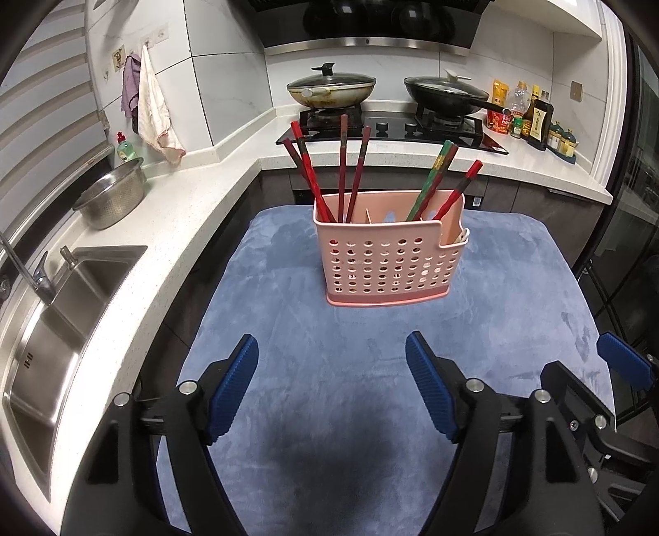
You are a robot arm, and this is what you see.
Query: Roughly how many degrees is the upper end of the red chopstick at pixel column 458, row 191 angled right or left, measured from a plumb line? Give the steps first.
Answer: Ends: upper column 480, row 161; lower column 435, row 221
Axis, lower to upper (right, down, forward): x=0.36, y=-0.61, z=-0.71
Up: x=-0.09, y=-0.67, z=-0.73
Result: 24° right
